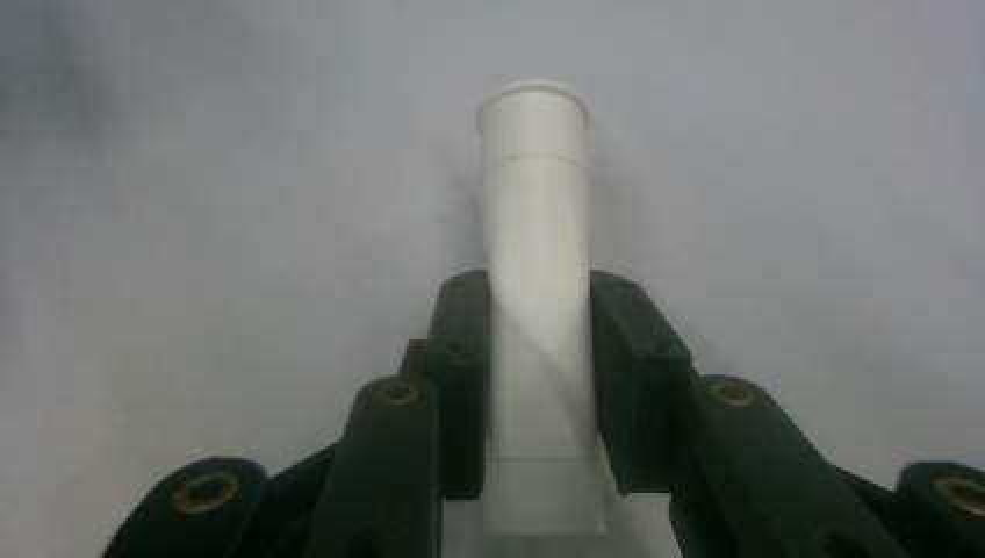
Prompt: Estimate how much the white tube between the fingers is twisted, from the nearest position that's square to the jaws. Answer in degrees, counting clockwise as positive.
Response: -1

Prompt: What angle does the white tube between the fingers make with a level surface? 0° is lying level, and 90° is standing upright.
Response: 11 degrees

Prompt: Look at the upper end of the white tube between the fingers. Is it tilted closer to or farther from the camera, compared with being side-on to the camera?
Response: farther from the camera

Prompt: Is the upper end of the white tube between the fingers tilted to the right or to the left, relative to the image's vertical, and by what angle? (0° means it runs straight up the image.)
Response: 2 degrees to the left

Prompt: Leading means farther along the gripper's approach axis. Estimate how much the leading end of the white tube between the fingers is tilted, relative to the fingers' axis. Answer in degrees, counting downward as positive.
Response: -58

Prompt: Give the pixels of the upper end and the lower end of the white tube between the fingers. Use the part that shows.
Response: column 531, row 81 and column 547, row 534

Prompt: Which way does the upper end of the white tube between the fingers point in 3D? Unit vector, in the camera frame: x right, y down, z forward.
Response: x=-0.01, y=-0.97, z=0.25

